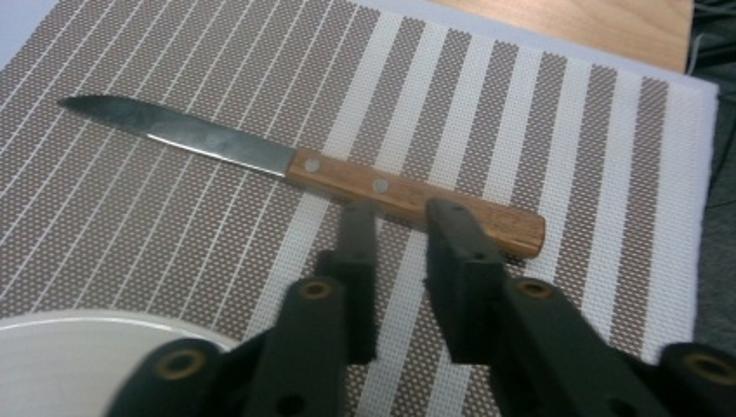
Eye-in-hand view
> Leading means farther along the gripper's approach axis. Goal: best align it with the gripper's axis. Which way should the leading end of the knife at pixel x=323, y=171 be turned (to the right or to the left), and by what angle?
Turn it right by 74°.
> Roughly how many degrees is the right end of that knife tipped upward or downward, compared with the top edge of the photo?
Down by 16°.
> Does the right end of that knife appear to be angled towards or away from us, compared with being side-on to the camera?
Towards.
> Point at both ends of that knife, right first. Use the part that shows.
x=545, y=233 and x=61, y=96
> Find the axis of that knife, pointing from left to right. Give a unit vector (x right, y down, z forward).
x=0.94, y=0.28, z=-0.18
